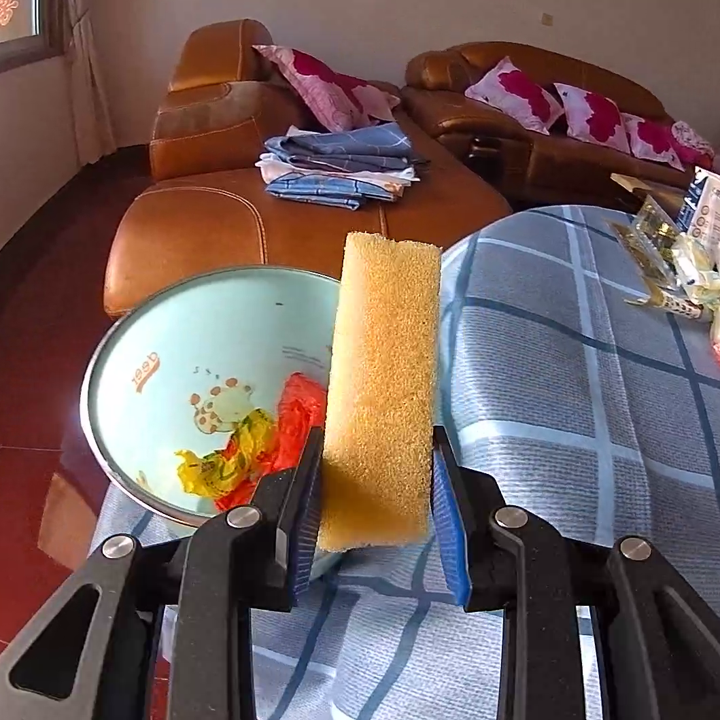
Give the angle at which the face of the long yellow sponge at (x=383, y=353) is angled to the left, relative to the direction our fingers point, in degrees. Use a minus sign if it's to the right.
-8
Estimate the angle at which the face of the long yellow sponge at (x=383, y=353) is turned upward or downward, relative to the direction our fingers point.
Upward by 31 deg
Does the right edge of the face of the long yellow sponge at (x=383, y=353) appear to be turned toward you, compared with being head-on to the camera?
No
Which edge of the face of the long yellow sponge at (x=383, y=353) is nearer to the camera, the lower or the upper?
The lower edge
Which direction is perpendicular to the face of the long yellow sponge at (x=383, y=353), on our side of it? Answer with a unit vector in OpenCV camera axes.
[0.10, -0.22, -0.97]
